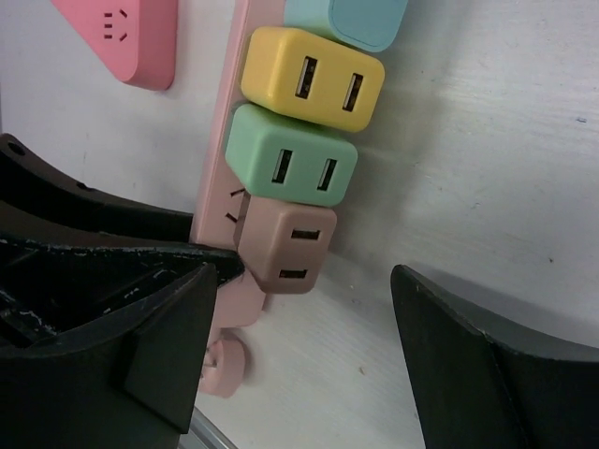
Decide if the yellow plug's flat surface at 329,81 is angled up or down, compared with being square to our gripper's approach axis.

Up

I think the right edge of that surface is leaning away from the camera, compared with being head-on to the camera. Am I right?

Yep

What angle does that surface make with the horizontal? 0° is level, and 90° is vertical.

64 degrees

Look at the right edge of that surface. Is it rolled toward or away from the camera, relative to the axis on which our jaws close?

Away

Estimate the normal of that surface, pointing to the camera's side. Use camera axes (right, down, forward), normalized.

(0.38, 0.42, -0.82)

